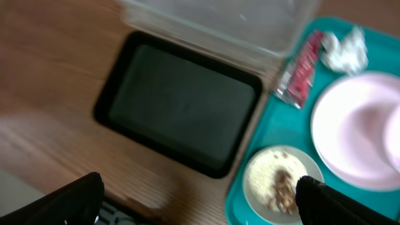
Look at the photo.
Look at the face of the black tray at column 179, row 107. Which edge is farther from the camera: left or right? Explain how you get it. Normal (right, down, forward): (-0.13, -0.08, -0.99)
Result: left
